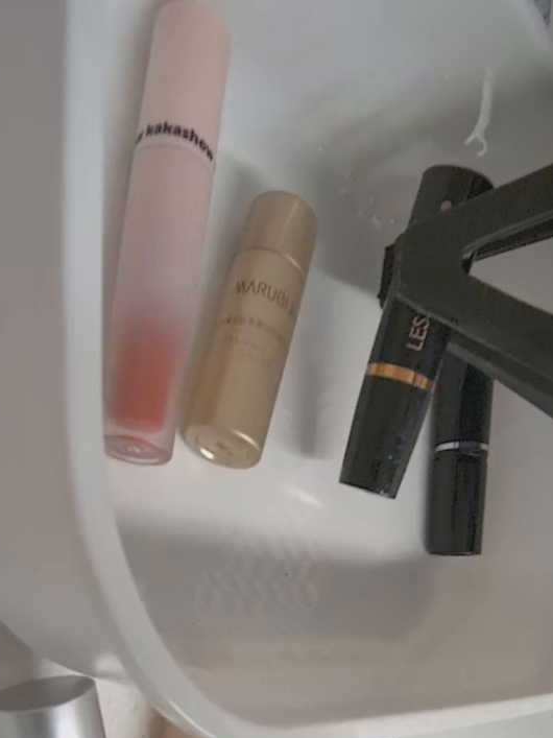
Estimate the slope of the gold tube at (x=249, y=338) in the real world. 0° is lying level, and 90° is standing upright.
2 degrees
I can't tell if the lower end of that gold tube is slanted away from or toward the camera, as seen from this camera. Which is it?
toward
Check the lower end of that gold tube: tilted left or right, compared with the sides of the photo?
left
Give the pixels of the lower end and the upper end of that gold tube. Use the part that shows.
(x=215, y=464) and (x=289, y=192)
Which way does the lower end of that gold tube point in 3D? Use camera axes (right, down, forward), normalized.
(-0.24, 0.85, -0.46)
